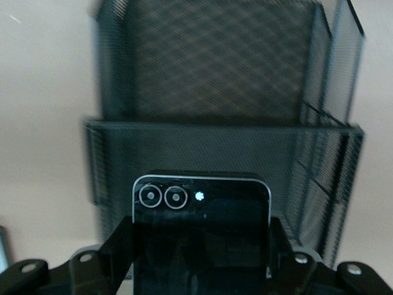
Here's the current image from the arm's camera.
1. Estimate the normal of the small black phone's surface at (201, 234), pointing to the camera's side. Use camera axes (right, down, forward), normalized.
x=-0.09, y=0.14, z=-0.99
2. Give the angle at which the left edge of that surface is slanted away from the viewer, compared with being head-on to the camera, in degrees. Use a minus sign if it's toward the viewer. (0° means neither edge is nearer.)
5
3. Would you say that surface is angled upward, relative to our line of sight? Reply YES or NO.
NO
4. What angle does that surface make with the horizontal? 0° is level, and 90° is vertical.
14°.
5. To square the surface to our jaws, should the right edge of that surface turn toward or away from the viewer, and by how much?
Turn it 1° away from the viewer.
